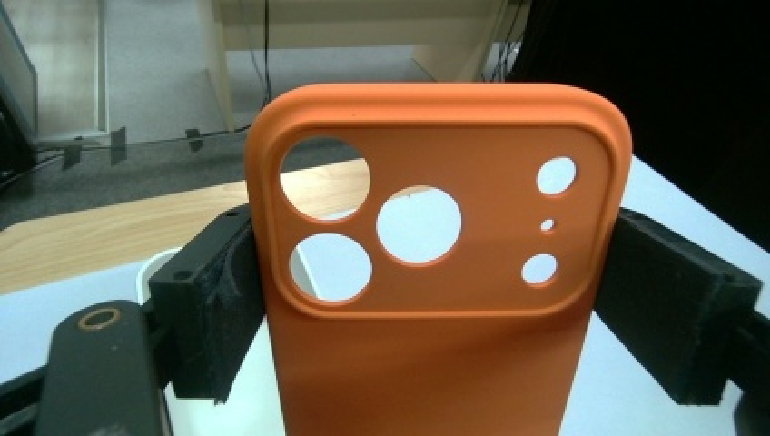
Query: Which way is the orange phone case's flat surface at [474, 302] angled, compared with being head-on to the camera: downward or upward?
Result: down
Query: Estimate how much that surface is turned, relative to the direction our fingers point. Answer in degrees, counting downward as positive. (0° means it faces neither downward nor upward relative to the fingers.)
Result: 4
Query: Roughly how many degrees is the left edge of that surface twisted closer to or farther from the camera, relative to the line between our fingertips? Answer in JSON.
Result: {"direction": "closer", "degrees": 1}
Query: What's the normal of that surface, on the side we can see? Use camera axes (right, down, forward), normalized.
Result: x=0.02, y=0.36, z=-0.93
